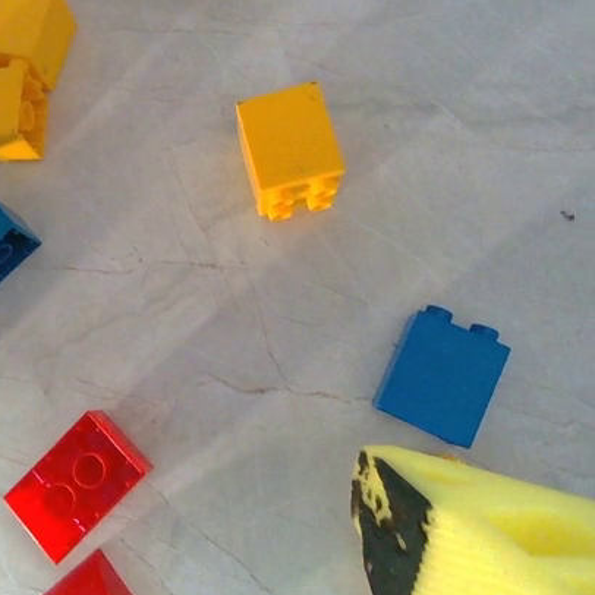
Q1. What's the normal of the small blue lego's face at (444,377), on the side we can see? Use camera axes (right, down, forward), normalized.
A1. [0.05, -0.17, -0.98]

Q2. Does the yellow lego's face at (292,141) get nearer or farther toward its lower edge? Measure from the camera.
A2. nearer

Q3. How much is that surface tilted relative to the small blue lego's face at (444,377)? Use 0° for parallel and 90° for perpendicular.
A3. 1 degree

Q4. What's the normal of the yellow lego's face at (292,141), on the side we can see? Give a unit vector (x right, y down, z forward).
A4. [0.06, -0.16, -0.99]

